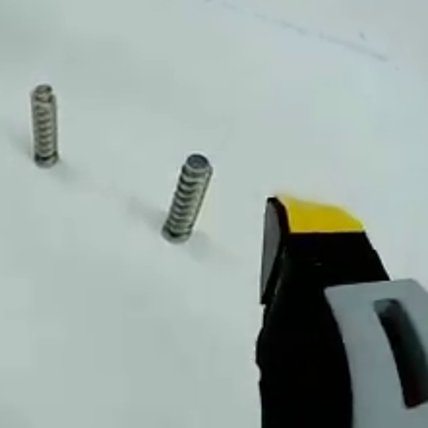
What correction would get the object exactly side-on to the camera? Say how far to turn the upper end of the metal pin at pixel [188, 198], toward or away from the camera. Turn it away from the camera by 47°
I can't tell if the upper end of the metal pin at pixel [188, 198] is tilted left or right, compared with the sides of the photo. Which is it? Right
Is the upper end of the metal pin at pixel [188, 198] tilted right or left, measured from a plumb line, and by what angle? Right by 2°
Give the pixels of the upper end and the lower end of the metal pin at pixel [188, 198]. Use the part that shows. [202, 155] and [172, 241]
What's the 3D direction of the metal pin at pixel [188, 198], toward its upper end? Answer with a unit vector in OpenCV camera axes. [0.25, -0.63, -0.74]
